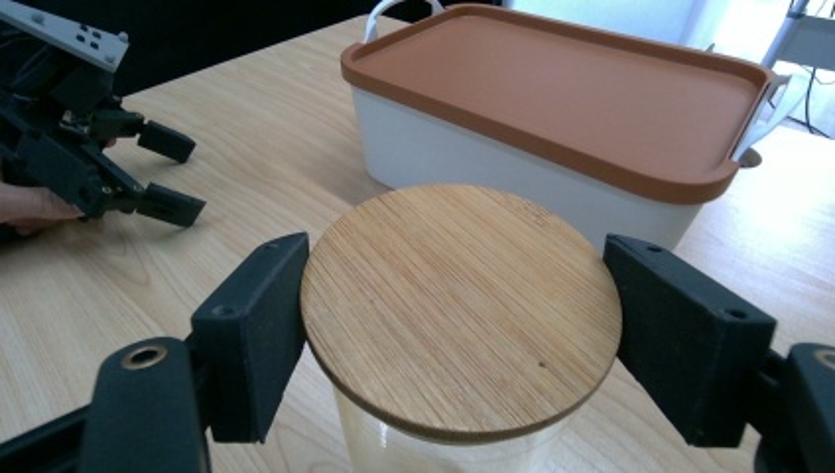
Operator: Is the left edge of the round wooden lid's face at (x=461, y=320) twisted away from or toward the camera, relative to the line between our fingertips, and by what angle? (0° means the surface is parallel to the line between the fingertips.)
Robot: 0 degrees.
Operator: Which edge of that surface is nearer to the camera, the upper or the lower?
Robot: Lower.
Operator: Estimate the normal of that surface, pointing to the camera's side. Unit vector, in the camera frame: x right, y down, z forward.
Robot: (0.00, -0.73, -0.68)
